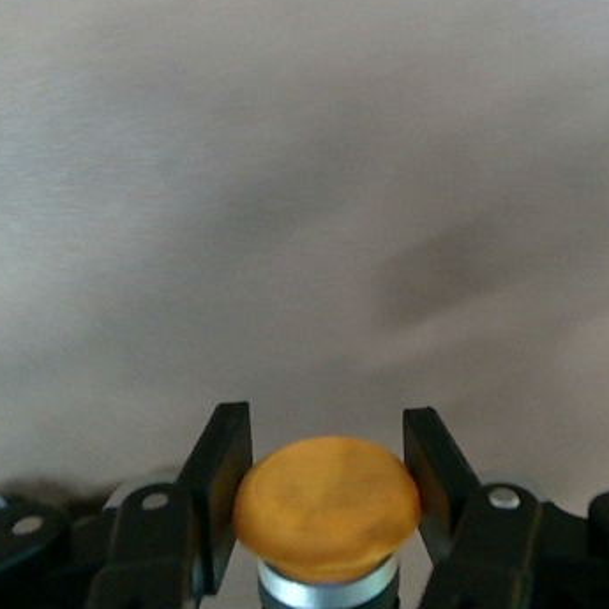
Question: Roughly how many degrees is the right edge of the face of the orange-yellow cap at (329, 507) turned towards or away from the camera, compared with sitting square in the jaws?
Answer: 0 degrees

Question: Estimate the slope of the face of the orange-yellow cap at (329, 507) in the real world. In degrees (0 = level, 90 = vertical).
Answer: 83 degrees

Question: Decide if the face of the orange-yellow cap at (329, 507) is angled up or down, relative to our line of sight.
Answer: up

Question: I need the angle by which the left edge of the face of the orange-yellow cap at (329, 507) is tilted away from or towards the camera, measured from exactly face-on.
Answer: away by 3 degrees

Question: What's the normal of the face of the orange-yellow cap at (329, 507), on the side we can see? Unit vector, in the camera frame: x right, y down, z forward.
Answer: (-0.05, -0.86, -0.52)

